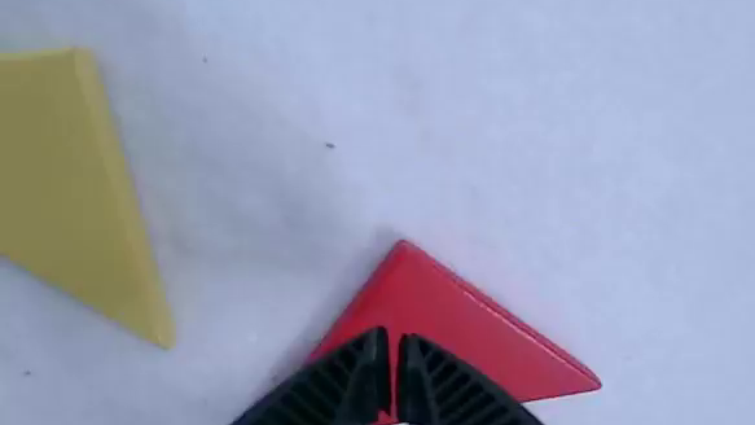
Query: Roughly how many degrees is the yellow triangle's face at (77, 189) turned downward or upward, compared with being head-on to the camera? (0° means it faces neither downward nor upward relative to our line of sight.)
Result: down by 10 degrees
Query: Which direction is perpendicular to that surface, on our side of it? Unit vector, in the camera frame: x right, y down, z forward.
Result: (0.03, 0.19, -0.98)
